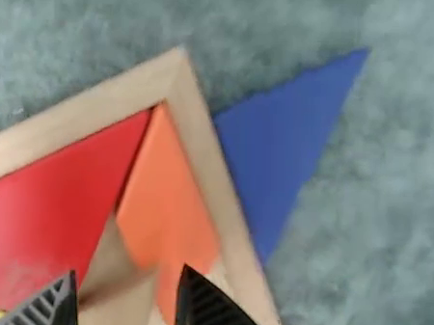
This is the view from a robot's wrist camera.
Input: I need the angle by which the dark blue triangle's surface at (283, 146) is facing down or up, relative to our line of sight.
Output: 18° down
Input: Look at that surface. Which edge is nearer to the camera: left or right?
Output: The left edge
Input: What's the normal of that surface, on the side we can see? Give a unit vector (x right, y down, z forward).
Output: [0.18, 0.32, -0.93]
